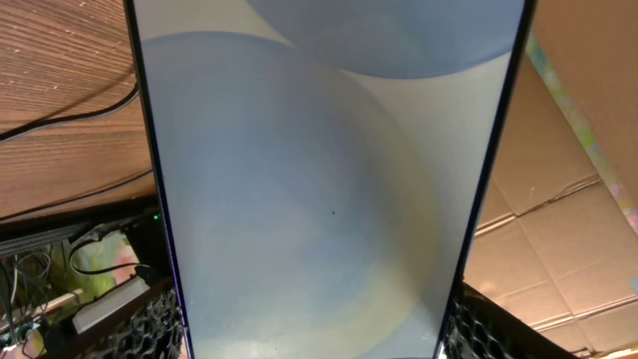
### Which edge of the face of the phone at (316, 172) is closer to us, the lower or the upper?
upper

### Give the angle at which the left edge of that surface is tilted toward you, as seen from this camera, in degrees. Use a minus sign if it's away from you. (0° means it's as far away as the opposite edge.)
-2

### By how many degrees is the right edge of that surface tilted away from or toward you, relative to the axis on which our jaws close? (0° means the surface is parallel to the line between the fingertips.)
2 deg toward

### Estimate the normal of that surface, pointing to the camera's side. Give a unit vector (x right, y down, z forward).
(-0.03, 0.36, -0.93)

